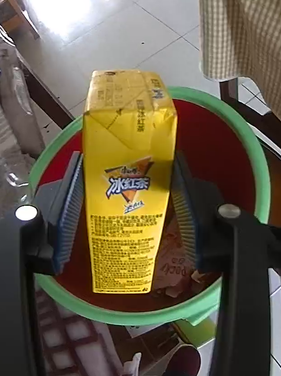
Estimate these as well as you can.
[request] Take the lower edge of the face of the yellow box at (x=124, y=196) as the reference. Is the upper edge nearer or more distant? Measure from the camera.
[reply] Nearer
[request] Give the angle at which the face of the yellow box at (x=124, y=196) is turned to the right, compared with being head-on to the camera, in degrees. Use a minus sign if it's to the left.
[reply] 1
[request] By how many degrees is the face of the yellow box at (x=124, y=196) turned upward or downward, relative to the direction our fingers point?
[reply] Downward by 2°
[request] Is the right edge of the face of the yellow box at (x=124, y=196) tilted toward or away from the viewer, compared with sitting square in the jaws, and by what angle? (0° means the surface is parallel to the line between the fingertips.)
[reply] Away from the viewer by 1°
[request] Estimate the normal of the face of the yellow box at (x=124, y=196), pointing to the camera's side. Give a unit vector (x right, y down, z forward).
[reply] (0.06, 0.61, -0.79)
